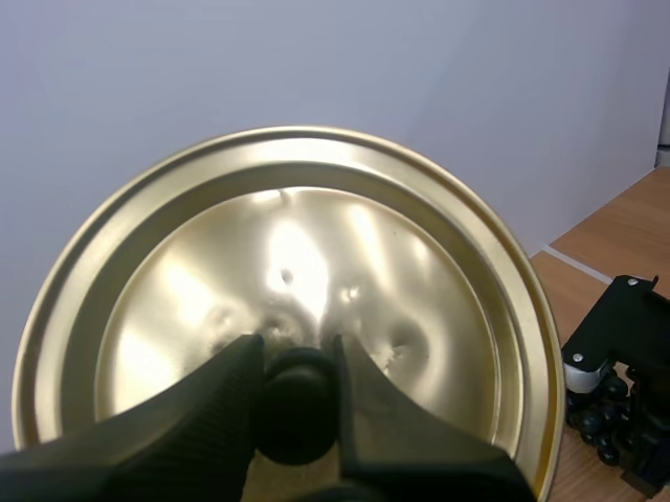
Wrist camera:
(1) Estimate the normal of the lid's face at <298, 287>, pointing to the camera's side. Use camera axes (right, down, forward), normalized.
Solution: (0.02, -0.08, -1.00)
